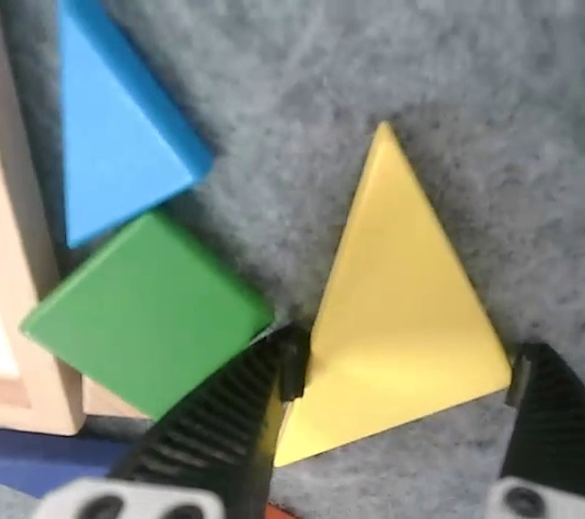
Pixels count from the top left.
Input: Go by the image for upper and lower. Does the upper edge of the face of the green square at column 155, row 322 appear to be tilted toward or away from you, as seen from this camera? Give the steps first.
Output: Normal (right, down, forward): x=0.01, y=0.41, z=-0.91
Result: toward me
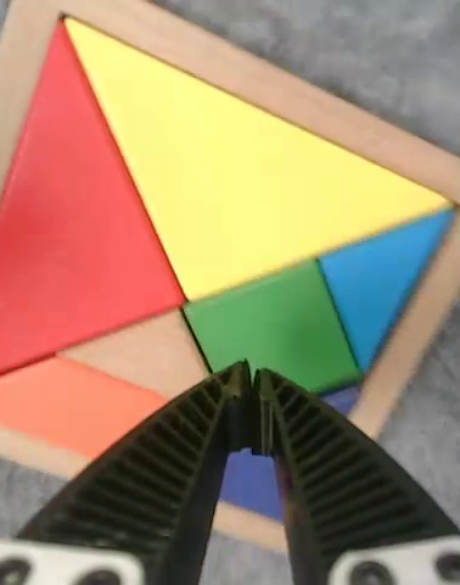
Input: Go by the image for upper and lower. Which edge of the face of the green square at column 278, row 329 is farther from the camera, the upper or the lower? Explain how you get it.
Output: Normal (right, down, forward): x=-0.04, y=0.30, z=-0.95
Result: the lower edge
